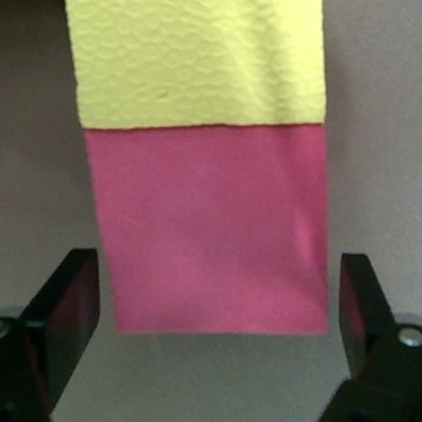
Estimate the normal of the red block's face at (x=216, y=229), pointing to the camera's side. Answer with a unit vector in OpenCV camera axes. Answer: (-0.12, 0.49, -0.86)
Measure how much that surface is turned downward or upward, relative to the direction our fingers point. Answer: downward by 11 deg
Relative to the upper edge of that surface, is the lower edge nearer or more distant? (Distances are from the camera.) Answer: more distant
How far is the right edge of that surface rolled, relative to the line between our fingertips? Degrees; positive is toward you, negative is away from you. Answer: 3
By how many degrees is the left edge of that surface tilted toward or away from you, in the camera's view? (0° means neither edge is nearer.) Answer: away from me by 7 deg
